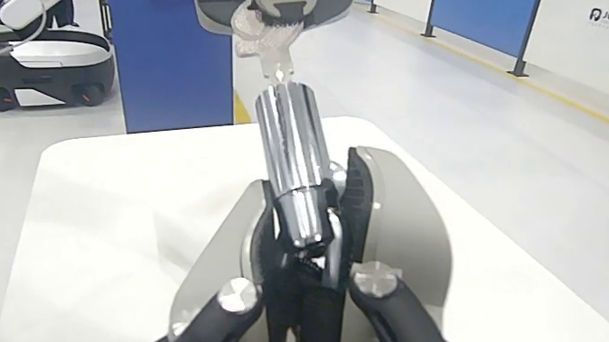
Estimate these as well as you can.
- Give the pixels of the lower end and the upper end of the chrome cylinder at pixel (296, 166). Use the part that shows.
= (311, 249) and (281, 82)
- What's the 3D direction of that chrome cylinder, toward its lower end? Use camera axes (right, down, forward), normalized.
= x=0.17, y=0.91, z=-0.38
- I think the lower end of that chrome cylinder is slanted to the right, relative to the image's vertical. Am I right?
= Yes
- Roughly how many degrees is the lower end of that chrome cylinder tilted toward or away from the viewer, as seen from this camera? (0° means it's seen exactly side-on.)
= Toward by 24 deg
